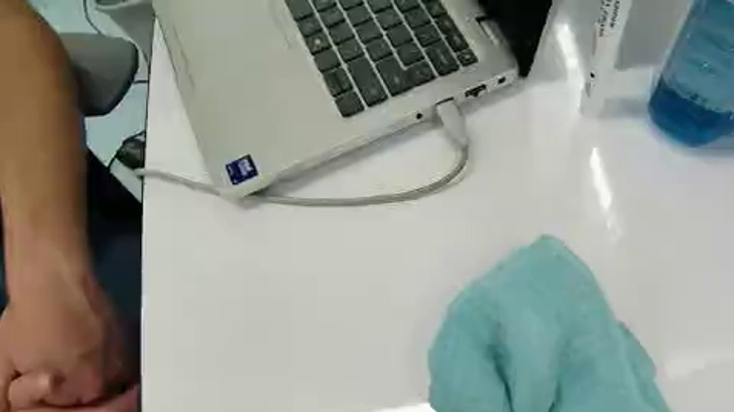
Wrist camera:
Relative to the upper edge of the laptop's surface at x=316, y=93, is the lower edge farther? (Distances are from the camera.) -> Nope
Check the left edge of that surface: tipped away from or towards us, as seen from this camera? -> Away
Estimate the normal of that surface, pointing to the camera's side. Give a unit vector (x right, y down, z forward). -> (-0.31, -0.57, -0.76)
